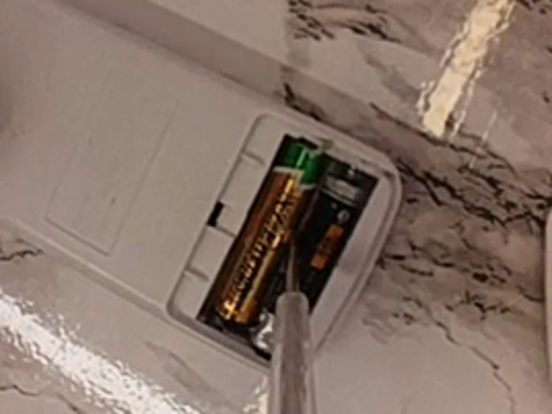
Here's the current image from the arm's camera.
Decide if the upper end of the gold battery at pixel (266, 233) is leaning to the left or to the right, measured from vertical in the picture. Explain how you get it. Ends: upper (309, 143); lower (223, 322)
Result: To the right.
